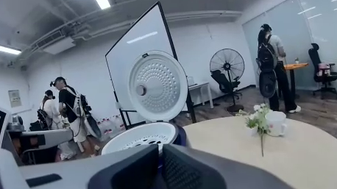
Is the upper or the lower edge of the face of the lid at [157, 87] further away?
the lower edge
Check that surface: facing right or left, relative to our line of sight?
left
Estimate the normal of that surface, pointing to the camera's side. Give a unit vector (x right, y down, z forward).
[-0.43, 0.17, -0.89]
